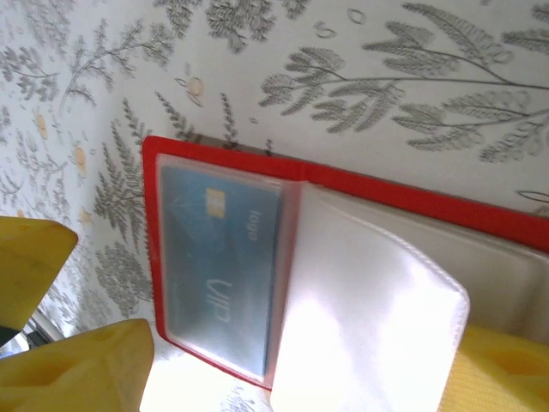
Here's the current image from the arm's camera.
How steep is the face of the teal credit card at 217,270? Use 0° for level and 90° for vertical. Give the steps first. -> Normal (right, down, forward): x=-0.48, y=0.28, z=-0.83
Up: x=-0.60, y=0.23, z=-0.76
Result: 8 degrees
